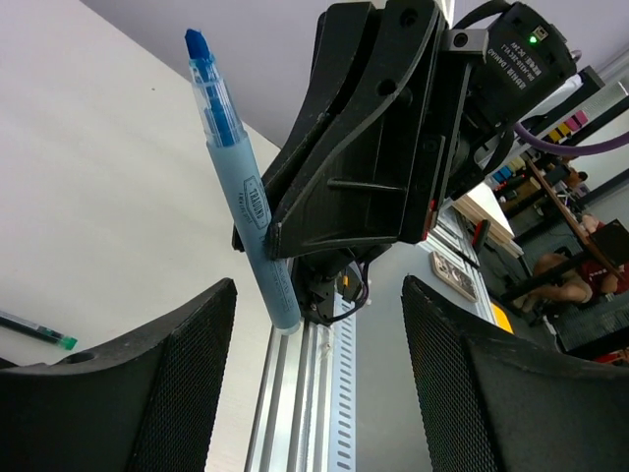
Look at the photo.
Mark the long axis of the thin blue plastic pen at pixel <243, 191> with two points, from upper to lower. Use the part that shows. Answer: <191, 29> and <290, 333>
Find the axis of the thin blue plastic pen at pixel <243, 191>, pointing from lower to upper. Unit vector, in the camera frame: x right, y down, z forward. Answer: x=-0.17, y=-0.79, z=-0.60
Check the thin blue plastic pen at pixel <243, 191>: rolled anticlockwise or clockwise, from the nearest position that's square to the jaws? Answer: anticlockwise
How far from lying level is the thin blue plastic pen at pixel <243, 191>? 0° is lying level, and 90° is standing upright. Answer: 42 deg
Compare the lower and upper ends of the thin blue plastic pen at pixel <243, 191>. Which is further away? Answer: lower
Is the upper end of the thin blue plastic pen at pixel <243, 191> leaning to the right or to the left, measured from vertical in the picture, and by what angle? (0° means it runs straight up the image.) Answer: left by 18 deg
